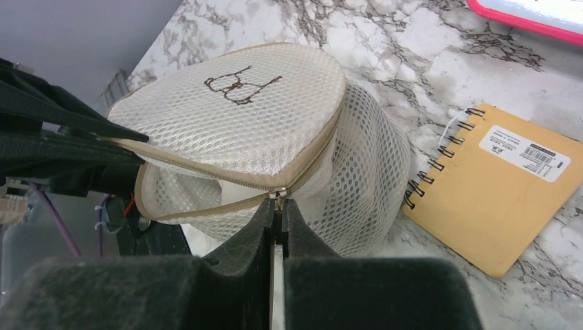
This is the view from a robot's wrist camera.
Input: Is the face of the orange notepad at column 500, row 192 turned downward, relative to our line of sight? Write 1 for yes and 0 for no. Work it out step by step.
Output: Normal (right, down, forward): [-0.54, -0.22, -0.82]
Result: 0
